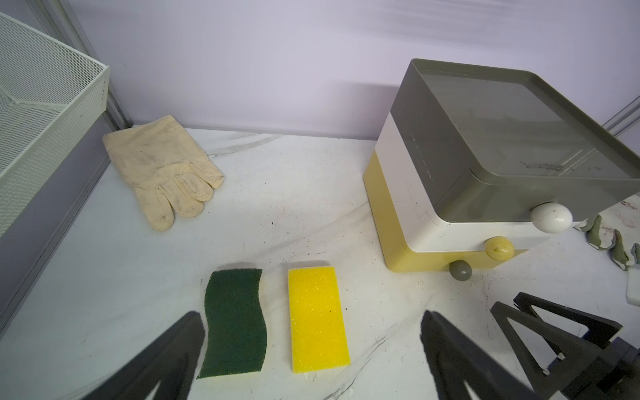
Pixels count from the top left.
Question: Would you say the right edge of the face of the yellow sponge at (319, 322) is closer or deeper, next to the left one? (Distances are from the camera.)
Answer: Deeper.

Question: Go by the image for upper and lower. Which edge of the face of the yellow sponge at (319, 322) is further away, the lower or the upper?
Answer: The upper edge.

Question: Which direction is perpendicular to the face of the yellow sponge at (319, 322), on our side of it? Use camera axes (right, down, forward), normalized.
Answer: (0.18, -0.59, -0.79)

